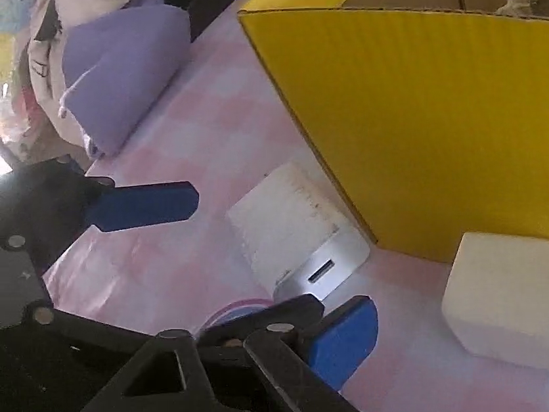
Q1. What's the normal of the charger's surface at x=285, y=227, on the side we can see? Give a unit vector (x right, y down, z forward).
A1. x=-0.49, y=-0.49, z=-0.72

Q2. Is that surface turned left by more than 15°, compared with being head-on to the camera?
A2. Yes.

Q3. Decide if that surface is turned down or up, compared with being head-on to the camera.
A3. Up.

